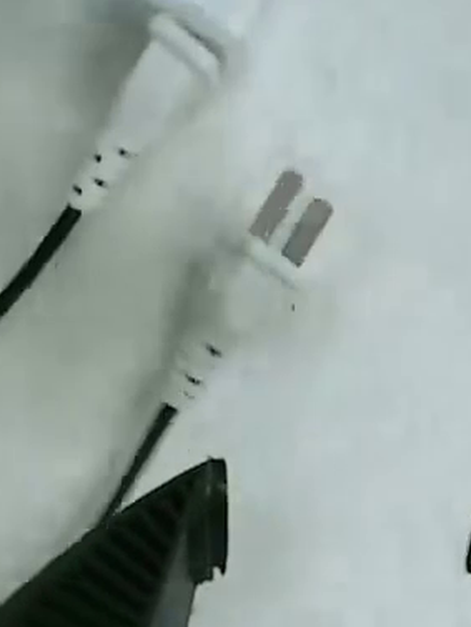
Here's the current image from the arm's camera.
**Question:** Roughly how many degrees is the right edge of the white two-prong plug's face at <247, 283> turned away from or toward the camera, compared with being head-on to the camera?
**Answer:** toward by 1 degree

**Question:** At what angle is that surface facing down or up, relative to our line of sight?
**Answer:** down by 2 degrees

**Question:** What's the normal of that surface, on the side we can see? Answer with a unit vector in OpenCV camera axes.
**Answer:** [-0.04, 0.08, -1.00]

